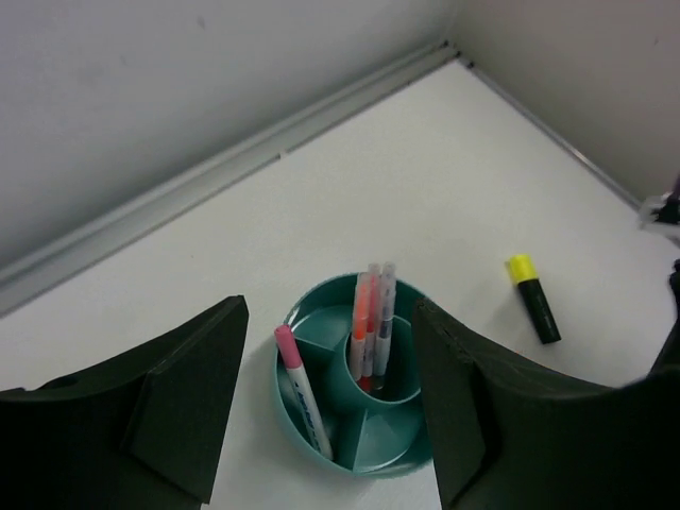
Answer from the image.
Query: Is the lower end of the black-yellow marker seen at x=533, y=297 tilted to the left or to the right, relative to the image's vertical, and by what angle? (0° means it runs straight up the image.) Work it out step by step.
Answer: Ends: lower x=551, y=343; upper x=516, y=254
Result: right by 22°
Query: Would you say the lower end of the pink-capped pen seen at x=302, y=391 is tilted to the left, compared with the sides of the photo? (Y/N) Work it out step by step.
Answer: Ends: lower x=327, y=461; upper x=279, y=325
Result: N
